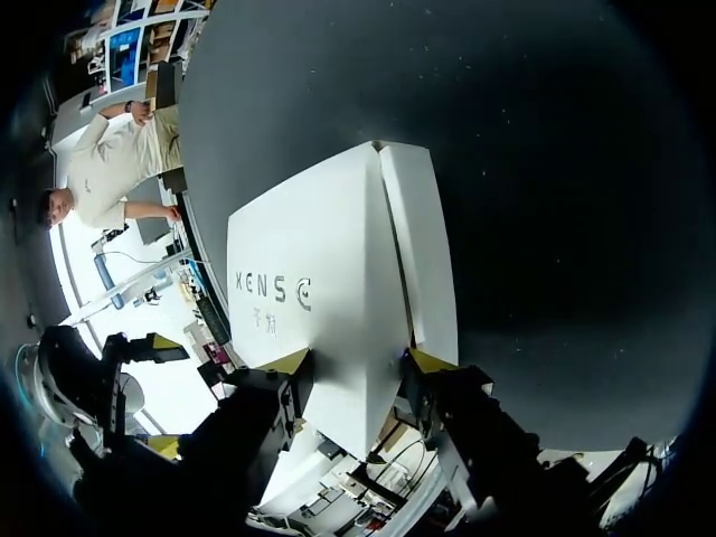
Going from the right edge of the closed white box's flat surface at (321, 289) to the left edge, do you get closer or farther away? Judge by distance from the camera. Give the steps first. Normal (right, down, forward): (-0.67, 0.08, -0.73)
Result: farther away
